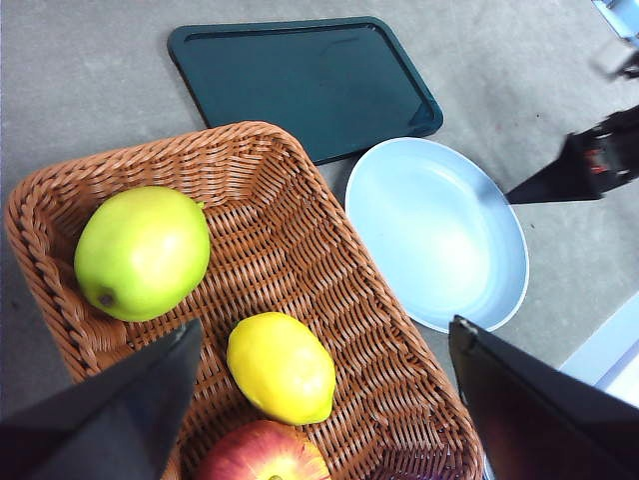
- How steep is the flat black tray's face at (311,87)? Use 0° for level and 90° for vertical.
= 0 deg
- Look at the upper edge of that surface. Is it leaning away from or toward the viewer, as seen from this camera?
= away from the viewer
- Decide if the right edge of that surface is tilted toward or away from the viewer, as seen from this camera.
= away from the viewer
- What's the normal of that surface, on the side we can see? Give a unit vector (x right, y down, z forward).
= x=0.38, y=-0.40, z=-0.83
